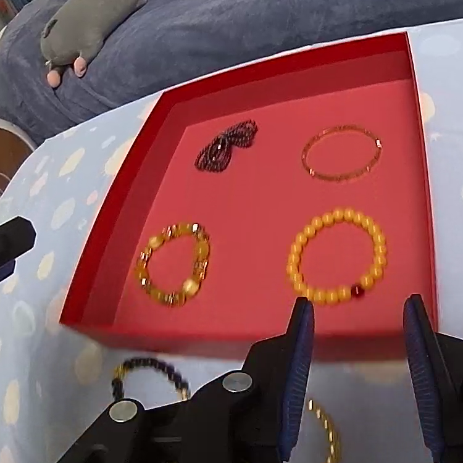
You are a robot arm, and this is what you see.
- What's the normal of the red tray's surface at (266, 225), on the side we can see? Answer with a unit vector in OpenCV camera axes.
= (-0.48, -0.54, -0.69)
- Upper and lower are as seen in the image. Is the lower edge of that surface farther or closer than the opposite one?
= closer
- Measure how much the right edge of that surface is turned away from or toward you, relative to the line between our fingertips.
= 14 deg toward
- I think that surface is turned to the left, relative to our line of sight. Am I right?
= yep
